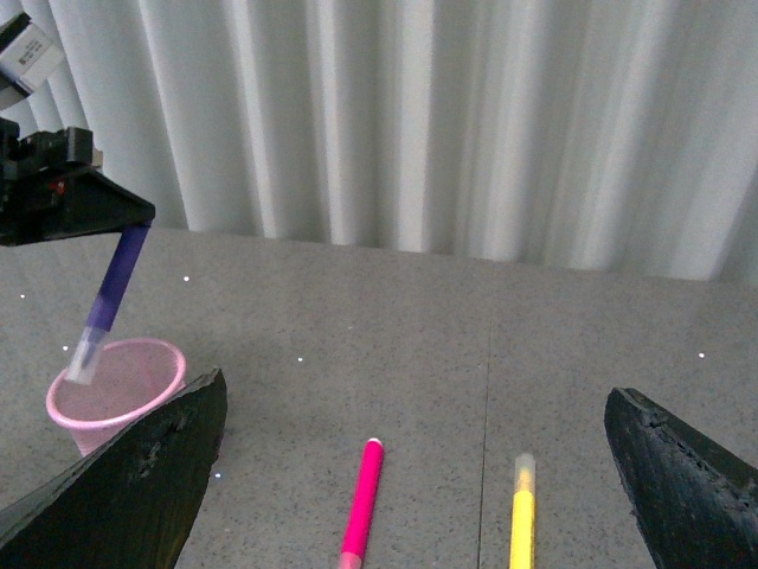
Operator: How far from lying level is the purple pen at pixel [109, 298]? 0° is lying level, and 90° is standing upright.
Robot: 55°
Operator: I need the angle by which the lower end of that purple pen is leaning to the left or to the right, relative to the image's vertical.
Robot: to the left by 21°
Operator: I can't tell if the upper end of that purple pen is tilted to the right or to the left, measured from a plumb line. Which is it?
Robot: to the right
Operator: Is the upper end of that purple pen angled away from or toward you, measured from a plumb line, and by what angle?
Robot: away from me by 8°
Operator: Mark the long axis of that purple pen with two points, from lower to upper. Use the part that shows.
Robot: [77, 382] and [140, 219]
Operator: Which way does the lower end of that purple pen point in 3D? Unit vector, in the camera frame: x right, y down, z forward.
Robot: x=-0.40, y=0.92, z=0.06
